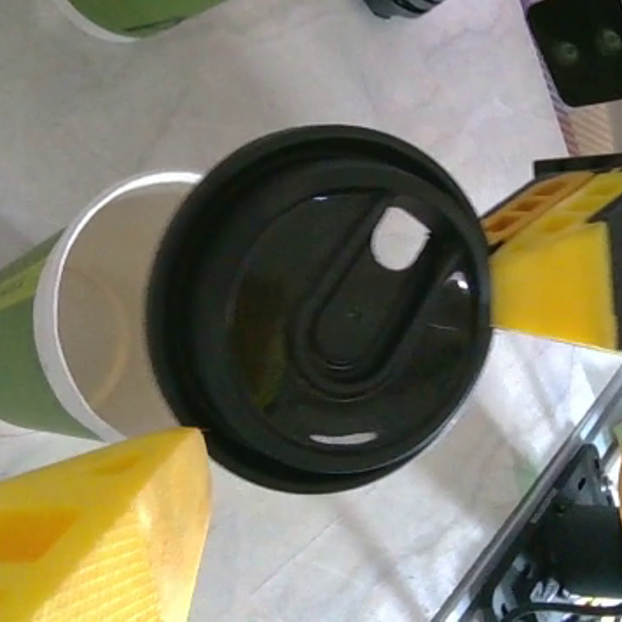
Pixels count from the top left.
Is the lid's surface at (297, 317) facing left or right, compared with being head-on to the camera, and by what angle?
19° right

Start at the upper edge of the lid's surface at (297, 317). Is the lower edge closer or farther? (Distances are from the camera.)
Farther

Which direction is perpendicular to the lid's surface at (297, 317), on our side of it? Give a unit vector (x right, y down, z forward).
(0.35, 0.14, -0.93)

